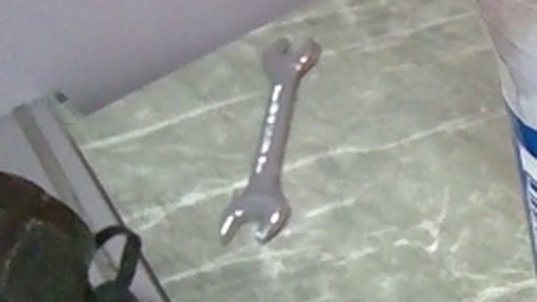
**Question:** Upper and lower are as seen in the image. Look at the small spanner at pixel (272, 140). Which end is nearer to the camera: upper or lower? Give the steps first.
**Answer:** Ends: lower (252, 246); upper (292, 33)
Axis, upper to lower (right, down, forward): x=-0.14, y=0.67, z=-0.73
Result: Lower

